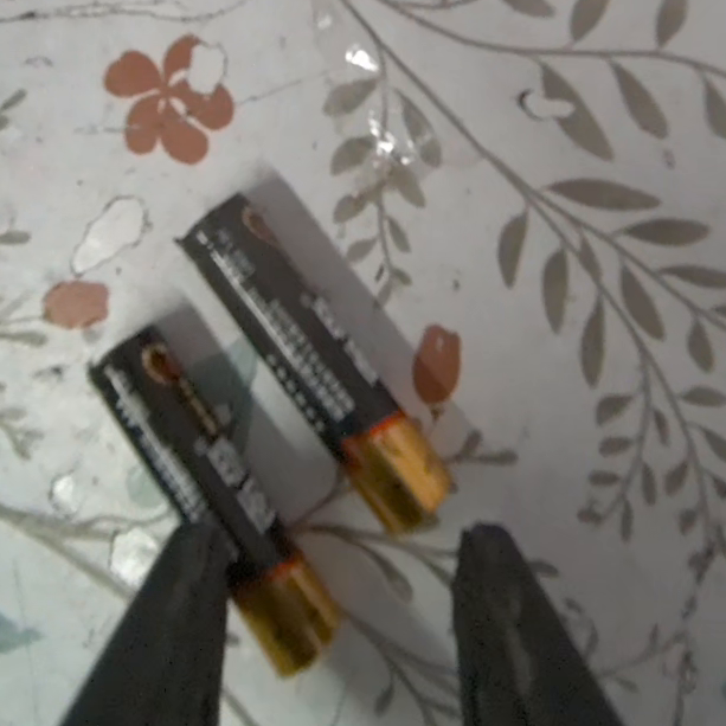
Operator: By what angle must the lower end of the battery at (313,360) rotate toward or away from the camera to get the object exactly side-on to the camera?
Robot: Turn it toward the camera by 5°
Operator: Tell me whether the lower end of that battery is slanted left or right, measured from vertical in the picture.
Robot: Right
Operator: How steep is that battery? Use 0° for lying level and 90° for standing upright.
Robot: 3°
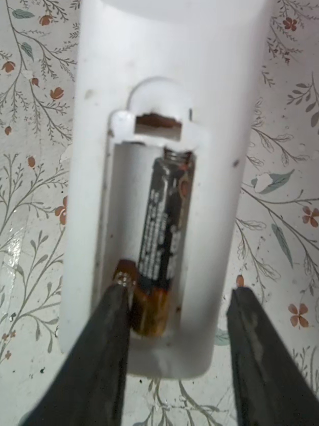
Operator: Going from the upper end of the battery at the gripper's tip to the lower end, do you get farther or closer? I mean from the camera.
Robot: Farther
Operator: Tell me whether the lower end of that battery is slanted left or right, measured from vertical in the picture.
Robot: Left
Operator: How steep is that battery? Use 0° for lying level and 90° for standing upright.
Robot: 28°
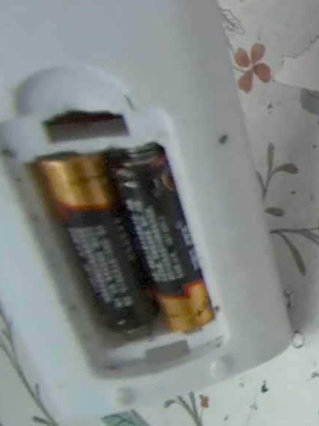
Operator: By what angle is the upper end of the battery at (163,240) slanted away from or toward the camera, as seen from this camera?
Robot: Toward the camera by 25°
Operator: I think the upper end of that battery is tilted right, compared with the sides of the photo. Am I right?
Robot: No
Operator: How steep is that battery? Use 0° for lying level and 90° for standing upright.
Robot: 22°
